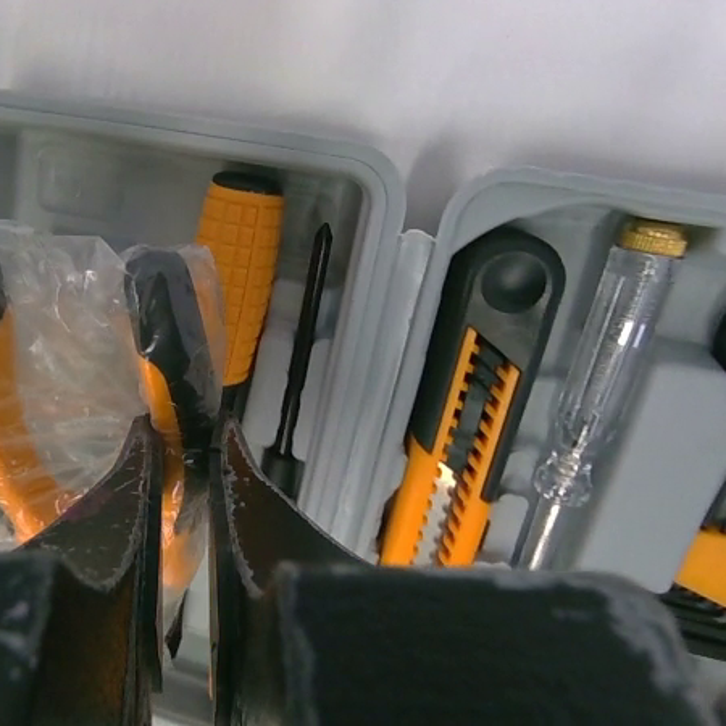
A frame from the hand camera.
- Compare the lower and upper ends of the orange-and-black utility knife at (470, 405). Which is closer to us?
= upper
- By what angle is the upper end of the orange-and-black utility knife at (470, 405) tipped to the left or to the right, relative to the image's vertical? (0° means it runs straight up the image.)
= right by 16°
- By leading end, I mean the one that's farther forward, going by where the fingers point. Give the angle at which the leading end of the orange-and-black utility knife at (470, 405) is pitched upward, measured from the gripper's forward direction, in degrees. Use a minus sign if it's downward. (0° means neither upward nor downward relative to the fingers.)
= 59
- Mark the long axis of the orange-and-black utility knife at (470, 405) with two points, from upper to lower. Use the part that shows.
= (519, 229) and (420, 579)
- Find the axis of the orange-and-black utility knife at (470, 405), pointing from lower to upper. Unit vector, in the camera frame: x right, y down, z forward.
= [0.20, -0.93, -0.32]
